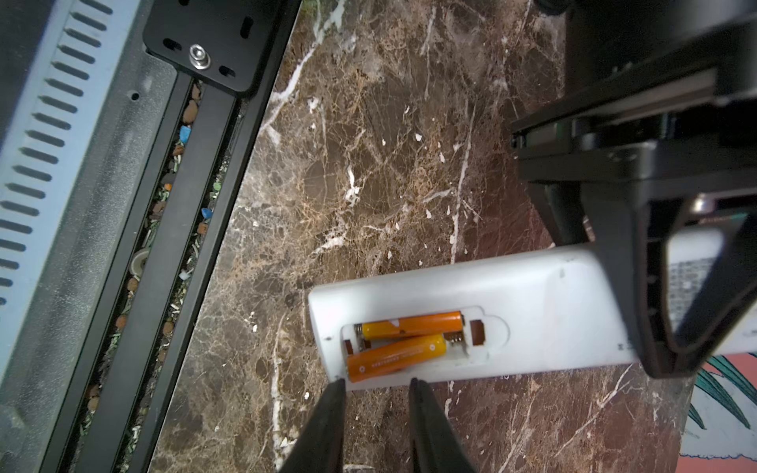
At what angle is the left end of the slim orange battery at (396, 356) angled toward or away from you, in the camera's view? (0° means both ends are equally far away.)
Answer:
4 degrees away.
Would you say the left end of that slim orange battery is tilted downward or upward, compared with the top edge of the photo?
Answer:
Down.
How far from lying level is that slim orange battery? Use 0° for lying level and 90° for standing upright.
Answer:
19 degrees.
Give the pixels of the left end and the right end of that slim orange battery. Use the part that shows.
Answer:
(347, 372) and (445, 340)
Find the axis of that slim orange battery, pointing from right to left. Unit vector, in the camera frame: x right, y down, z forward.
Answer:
(-0.95, 0.30, 0.01)
